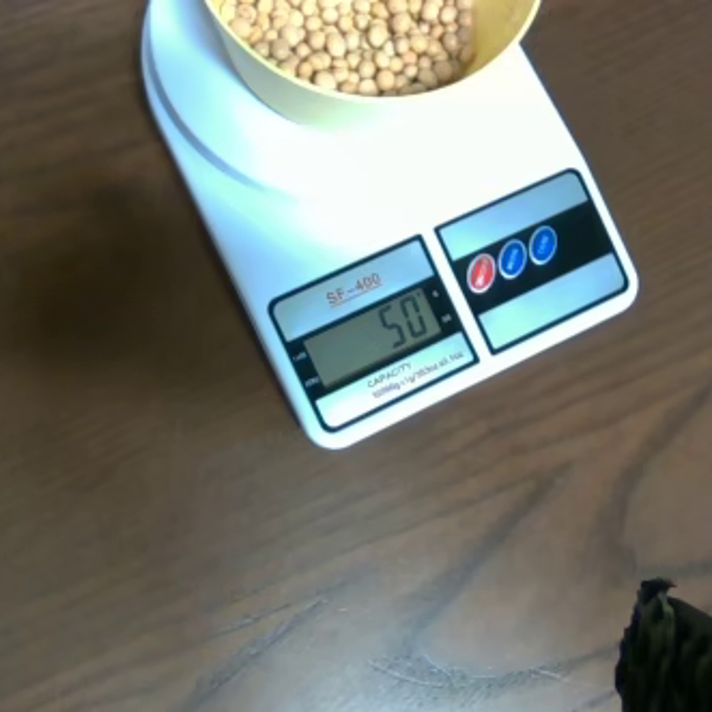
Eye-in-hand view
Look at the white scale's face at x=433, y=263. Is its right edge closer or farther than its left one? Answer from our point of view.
Farther
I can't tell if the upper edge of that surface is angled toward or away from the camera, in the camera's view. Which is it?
Away from the camera
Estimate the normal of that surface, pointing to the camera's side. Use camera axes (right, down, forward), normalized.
x=0.21, y=-0.10, z=-0.97
